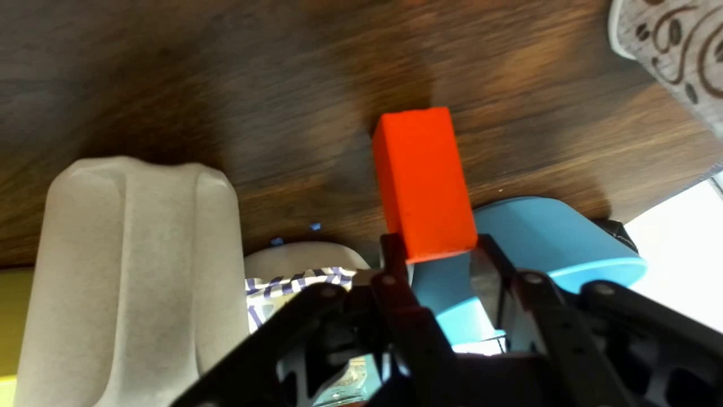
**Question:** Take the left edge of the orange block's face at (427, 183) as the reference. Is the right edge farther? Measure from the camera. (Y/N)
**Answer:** Y

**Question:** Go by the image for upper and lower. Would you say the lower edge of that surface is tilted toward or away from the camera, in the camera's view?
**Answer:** Toward the camera

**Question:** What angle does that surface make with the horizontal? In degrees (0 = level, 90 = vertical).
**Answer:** 81 degrees

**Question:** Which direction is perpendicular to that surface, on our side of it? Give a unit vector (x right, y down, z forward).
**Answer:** (0.15, -0.37, -0.91)

